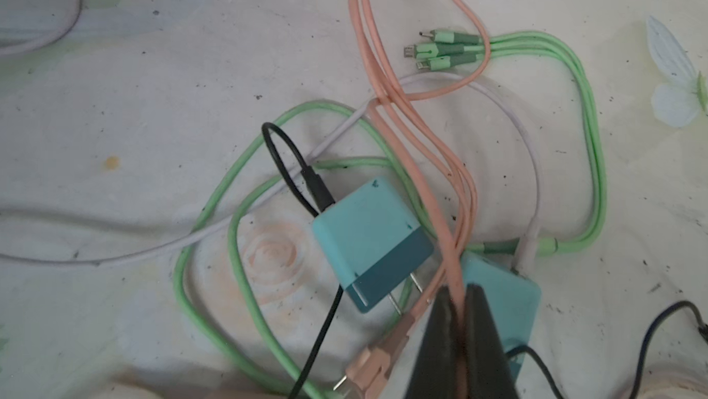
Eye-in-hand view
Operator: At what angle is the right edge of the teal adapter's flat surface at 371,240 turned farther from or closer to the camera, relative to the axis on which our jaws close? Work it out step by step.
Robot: Normal (right, down, forward): x=-0.02, y=-0.26, z=-0.97
Line between the fingertips: x=0.96, y=0.03, z=-0.27
Result: 14 deg farther.
